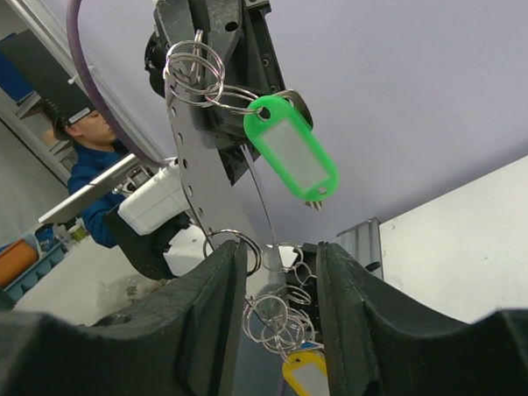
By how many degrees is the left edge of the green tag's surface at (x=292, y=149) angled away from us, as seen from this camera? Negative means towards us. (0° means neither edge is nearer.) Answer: 11
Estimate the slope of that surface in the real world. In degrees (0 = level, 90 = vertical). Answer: 89 degrees
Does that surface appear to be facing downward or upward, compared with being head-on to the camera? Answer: downward
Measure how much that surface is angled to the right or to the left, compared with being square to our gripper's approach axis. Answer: 12 degrees to the left
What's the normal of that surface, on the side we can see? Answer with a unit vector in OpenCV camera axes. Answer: (-0.25, 0.47, -0.85)
